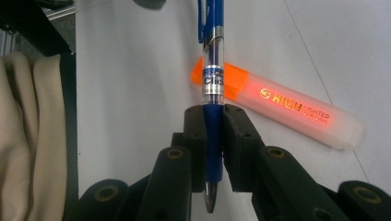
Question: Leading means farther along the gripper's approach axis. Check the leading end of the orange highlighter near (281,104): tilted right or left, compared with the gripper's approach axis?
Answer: left

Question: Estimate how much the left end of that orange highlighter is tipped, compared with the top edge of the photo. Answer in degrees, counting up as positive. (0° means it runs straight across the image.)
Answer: 23

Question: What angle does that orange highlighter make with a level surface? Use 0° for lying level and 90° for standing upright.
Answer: 1 degree

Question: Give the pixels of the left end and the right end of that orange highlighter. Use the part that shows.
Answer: (218,77) and (361,138)

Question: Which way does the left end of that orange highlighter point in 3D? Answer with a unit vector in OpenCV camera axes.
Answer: [-0.86, -0.42, 0.28]

